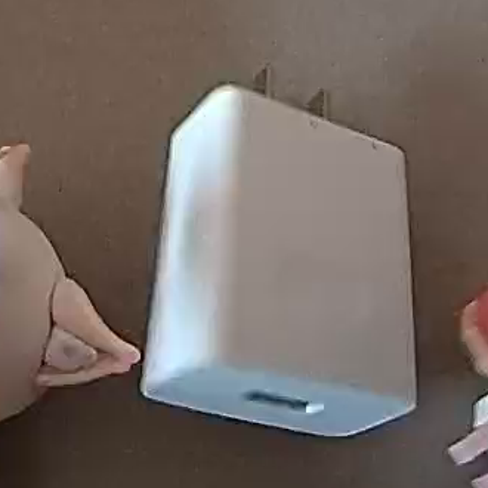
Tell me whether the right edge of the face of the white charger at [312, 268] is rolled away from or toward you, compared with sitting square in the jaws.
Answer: away from me
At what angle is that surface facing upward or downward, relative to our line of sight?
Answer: upward by 16 deg
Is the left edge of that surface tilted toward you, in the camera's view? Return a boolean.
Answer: true
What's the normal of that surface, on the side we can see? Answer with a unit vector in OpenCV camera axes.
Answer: x=0.51, y=-0.25, z=-0.82
